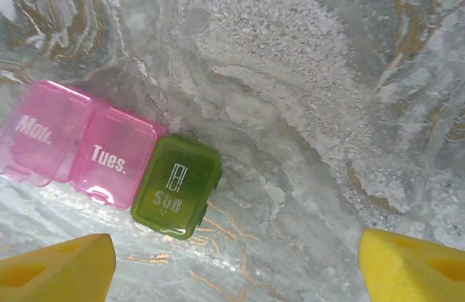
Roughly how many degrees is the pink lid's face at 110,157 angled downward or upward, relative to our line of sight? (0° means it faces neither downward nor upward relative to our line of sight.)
down by 9°

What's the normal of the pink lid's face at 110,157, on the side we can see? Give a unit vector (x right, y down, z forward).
[-0.03, 0.13, -0.99]

